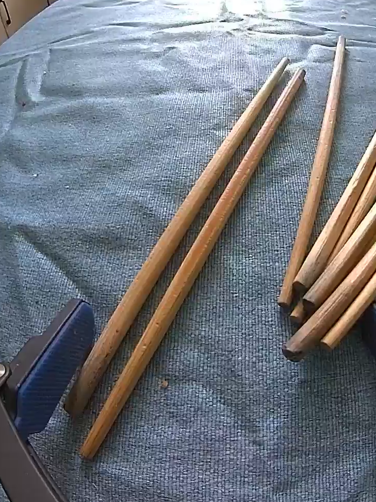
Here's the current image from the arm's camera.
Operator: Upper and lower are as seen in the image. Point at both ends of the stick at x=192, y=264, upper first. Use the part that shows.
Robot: x=302, y=69 and x=85, y=457
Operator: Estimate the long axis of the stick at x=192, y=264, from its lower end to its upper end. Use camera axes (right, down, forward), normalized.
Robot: x=0.47, y=-0.80, z=0.37
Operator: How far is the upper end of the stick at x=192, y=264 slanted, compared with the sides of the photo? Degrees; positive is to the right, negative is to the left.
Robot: 29
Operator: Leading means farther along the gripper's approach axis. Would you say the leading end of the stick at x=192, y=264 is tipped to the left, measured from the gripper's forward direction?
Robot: no
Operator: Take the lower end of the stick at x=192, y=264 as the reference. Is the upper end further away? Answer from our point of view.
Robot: yes
